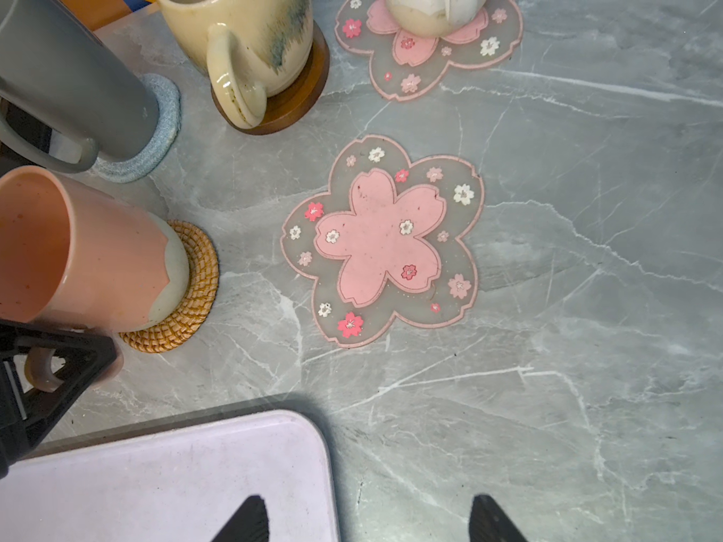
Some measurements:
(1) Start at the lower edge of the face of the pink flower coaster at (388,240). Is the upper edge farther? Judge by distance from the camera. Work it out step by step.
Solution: Normal (right, down, forward): (-0.27, -0.30, -0.92)
Result: Yes.
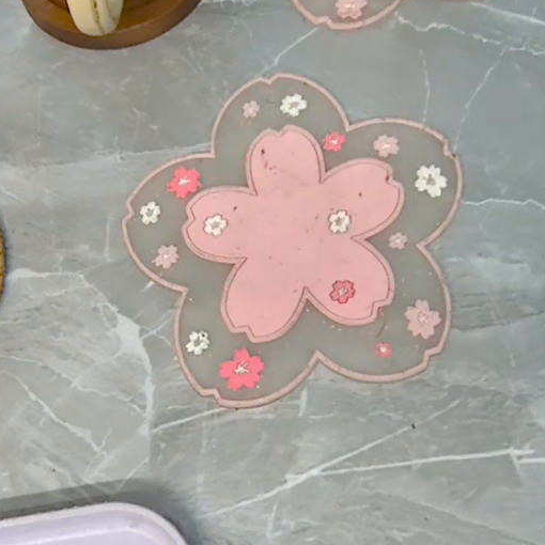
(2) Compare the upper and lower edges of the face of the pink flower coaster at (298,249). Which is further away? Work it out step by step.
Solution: Normal (right, down, forward): (-0.08, -0.40, -0.91)
Result: The upper edge.
